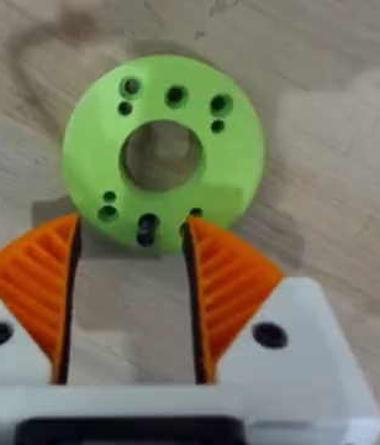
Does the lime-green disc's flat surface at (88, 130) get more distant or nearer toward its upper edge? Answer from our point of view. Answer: nearer
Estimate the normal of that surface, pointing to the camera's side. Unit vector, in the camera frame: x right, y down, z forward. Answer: (0.09, 0.35, -0.93)
